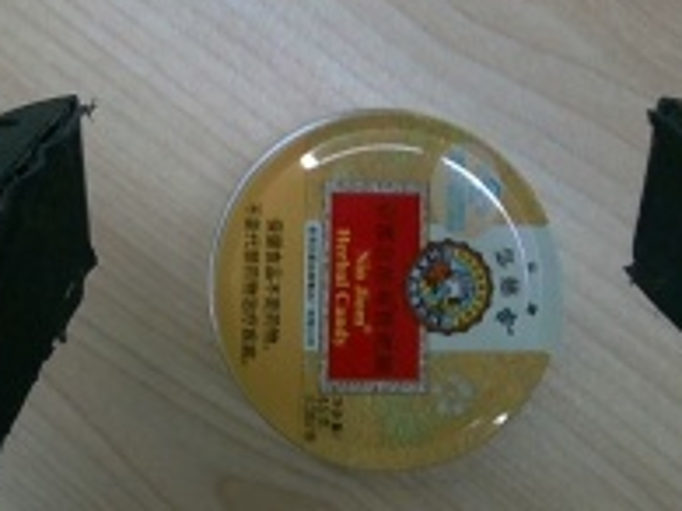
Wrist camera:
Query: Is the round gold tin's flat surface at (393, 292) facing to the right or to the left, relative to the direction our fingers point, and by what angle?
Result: 4 degrees right
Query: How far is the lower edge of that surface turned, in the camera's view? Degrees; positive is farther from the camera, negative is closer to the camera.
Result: 7
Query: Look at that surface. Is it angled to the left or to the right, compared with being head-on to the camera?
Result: right
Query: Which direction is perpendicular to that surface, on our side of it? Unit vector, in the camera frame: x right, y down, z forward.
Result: (0.13, 0.08, -0.99)
